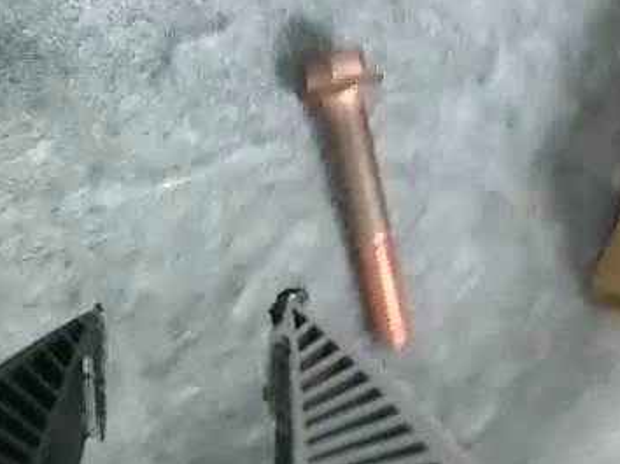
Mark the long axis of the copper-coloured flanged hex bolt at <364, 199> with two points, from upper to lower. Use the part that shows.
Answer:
<332, 53> and <397, 347>
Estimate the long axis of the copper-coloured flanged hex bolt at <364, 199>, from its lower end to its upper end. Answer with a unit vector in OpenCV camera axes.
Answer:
(-0.21, -0.96, -0.20)
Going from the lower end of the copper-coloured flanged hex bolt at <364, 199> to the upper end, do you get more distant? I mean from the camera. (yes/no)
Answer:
no
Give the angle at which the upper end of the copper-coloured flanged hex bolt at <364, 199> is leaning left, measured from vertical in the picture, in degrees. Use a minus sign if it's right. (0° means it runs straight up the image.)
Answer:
12
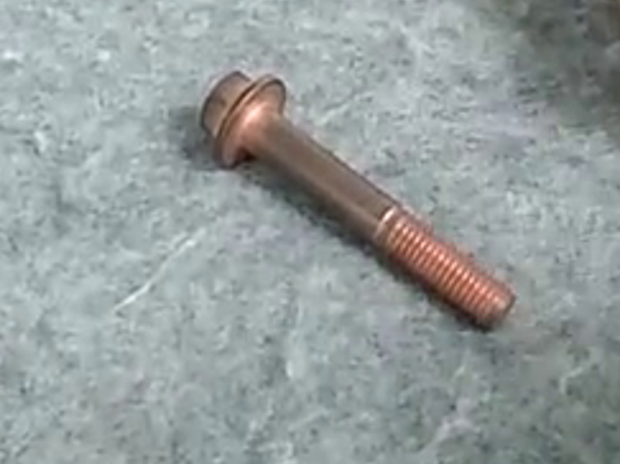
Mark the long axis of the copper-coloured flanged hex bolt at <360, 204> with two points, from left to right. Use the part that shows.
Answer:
<213, 88> and <503, 317>
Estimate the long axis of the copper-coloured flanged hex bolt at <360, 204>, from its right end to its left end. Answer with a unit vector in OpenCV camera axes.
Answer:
(-0.73, -0.58, 0.36)
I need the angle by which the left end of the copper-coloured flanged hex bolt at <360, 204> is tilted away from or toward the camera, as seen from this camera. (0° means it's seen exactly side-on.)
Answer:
20° away from the camera
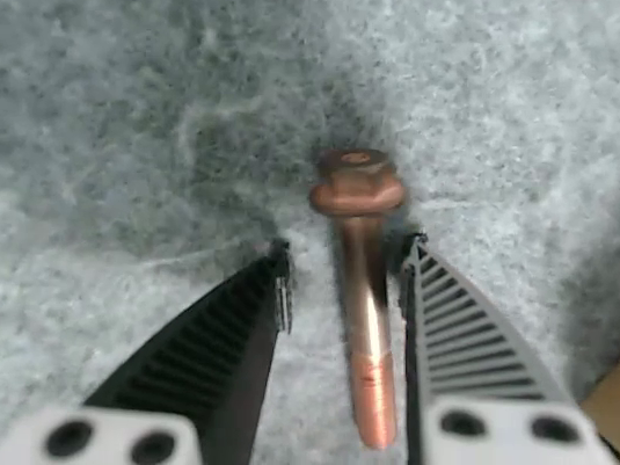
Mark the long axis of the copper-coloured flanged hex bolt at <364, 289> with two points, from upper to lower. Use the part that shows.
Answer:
<352, 149> and <378, 448>
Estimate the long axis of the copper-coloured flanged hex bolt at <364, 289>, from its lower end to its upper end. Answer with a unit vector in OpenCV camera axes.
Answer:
(-0.11, -0.89, -0.45)
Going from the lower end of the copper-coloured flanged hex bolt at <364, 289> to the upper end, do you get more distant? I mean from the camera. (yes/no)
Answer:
no
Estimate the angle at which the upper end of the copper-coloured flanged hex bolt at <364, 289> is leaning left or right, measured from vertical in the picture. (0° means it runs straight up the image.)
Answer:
5° left
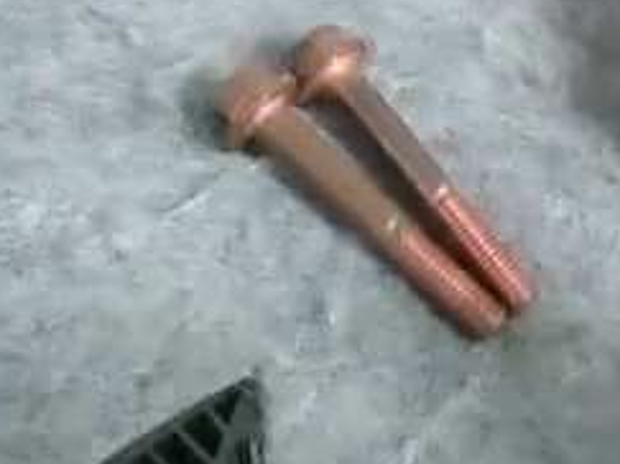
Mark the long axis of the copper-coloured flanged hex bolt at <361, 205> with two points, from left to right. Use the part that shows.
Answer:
<226, 79> and <495, 330>
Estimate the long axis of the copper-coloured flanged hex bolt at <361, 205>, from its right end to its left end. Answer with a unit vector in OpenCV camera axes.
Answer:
(-0.71, -0.68, 0.16)
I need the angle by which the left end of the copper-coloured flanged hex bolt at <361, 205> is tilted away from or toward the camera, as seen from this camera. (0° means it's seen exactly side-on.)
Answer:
9° away from the camera
